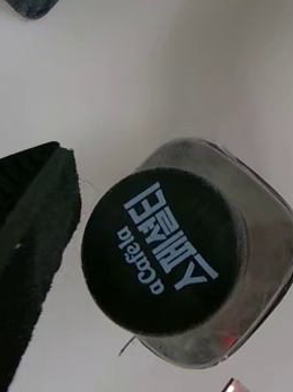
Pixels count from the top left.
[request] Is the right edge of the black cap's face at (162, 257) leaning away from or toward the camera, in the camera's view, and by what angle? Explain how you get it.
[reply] Normal (right, down, forward): (-0.25, -0.08, -0.97)
Result: 12° toward the camera
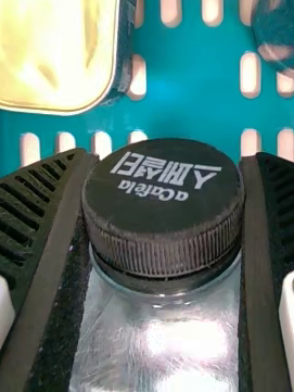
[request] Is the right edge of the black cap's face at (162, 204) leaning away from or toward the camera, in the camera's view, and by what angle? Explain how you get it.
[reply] Normal (right, down, forward): (-0.08, -0.75, -0.65)
Result: 5° toward the camera
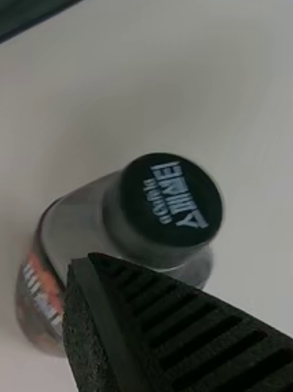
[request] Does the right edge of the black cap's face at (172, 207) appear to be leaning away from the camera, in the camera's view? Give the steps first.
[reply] Normal (right, down, forward): (0.34, -0.42, -0.84)
Result: yep
